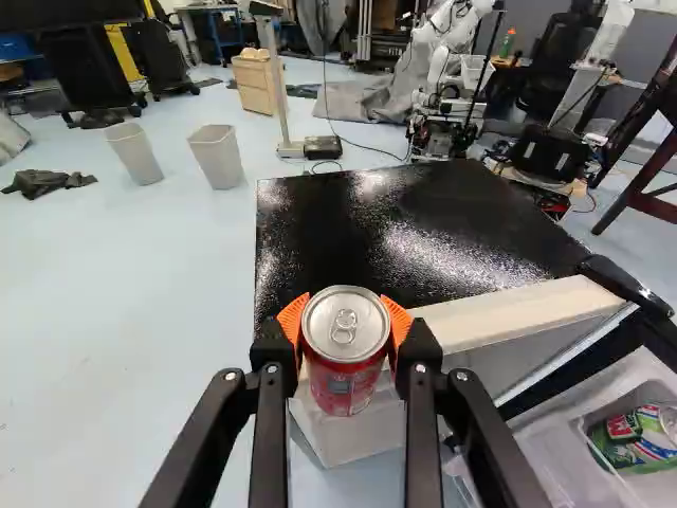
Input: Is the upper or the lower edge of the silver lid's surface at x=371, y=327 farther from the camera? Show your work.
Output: Normal (right, down, forward): (-0.02, -0.71, -0.70)
Result: upper
